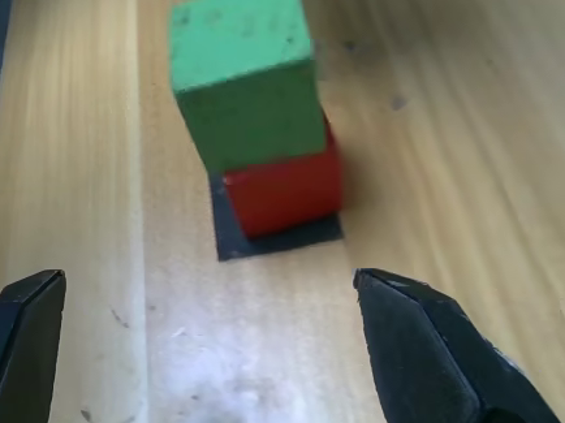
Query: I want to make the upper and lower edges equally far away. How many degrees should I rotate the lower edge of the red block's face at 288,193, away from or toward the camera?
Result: Turn it 50 degrees toward the camera.
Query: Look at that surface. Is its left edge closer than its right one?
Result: Yes.
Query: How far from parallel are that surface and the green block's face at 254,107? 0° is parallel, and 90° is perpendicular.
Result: 5 degrees.
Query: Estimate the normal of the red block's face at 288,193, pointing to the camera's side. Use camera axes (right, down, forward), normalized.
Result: (0.24, 0.77, -0.60)
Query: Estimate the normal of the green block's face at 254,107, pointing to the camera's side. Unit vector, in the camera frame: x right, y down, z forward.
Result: (0.15, 0.80, -0.58)
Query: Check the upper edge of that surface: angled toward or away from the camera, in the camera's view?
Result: Toward the camera.
